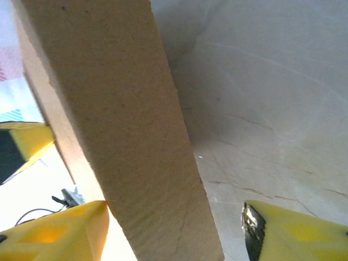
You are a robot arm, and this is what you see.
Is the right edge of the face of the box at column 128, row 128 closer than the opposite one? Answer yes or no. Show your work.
Normal (right, down, forward): (0.51, 0.17, -0.85)
Result: No

